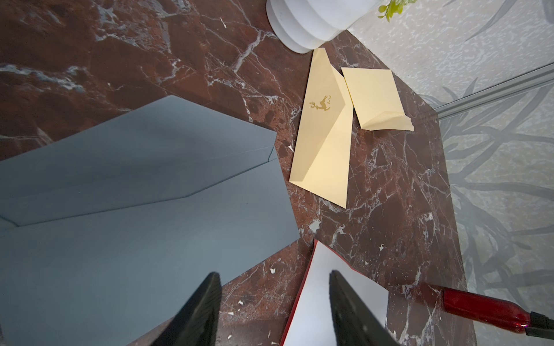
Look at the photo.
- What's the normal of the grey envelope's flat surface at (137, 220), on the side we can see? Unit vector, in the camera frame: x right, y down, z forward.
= [0.56, -0.18, -0.81]
